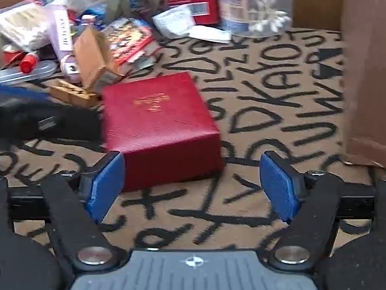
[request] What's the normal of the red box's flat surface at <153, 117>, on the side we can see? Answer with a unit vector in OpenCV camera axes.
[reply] (-0.07, -0.73, -0.68)
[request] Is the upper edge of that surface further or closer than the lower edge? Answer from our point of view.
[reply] further
